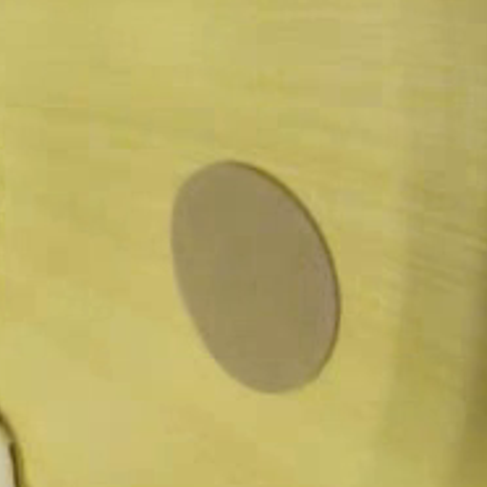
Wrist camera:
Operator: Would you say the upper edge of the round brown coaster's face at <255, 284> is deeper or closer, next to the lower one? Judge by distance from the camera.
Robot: Closer
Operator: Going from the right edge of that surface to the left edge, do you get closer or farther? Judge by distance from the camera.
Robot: Farther
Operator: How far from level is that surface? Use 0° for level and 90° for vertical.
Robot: 0 degrees
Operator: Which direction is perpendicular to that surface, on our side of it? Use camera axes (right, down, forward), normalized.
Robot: x=-0.74, y=0.27, z=-0.61
